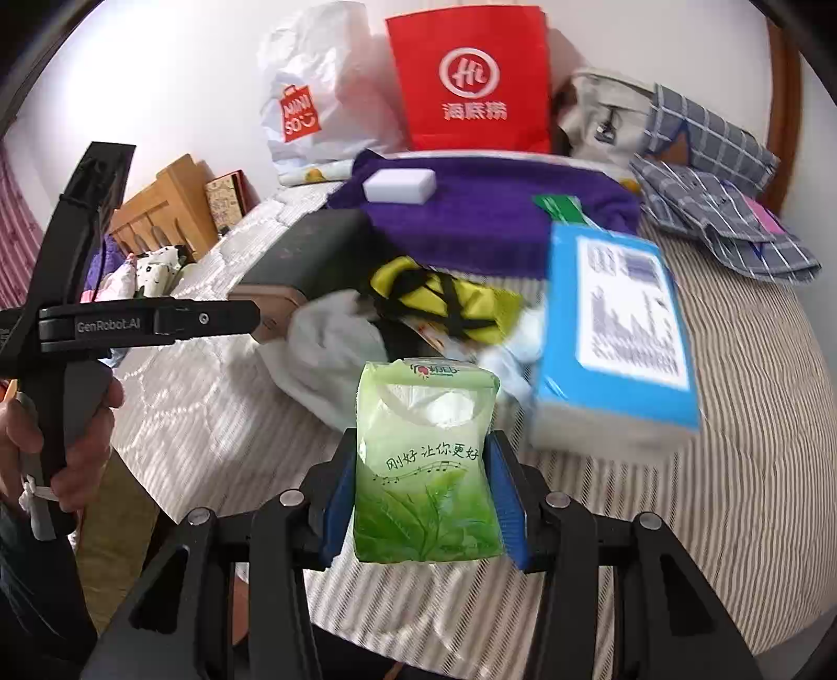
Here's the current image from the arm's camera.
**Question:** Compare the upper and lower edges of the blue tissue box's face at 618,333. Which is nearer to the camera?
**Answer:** the lower edge

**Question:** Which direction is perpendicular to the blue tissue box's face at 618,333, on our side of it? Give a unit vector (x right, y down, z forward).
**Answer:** x=-0.16, y=-0.64, z=-0.75

